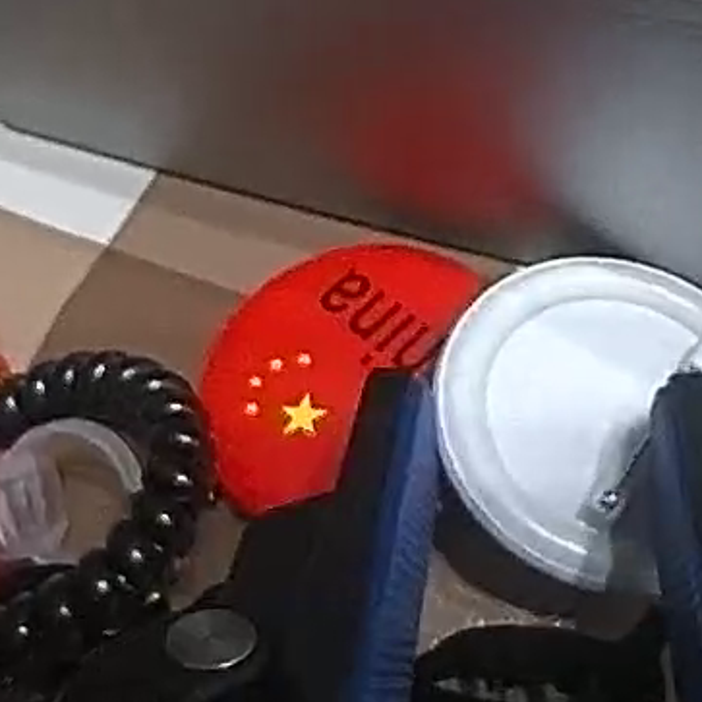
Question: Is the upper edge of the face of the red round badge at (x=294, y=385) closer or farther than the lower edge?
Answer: Farther

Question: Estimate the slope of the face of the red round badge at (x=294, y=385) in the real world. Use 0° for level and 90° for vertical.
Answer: 3°

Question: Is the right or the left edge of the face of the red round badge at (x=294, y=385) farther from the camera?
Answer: The left edge

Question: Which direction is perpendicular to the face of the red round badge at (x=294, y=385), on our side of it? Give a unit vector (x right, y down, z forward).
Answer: [-0.32, -0.52, -0.79]

